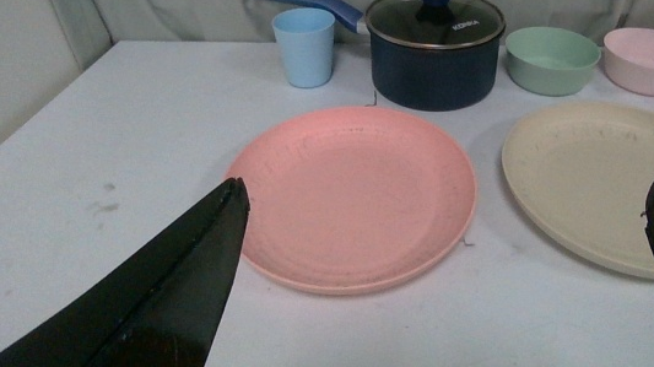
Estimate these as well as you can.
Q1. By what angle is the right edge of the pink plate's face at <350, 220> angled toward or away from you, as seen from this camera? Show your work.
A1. Normal (right, down, forward): (-0.08, -0.75, -0.66)
Result: 4° toward

